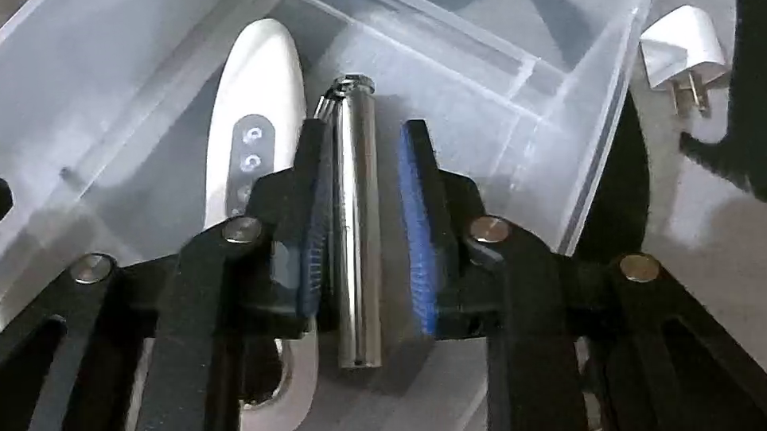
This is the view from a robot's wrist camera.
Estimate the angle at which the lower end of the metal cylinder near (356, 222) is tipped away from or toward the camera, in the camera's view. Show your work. Ends: lower (363, 368); upper (350, 75)
Axis, upper to lower (right, down, forward): [0.06, 0.99, -0.14]
Result: Toward by 8 degrees.
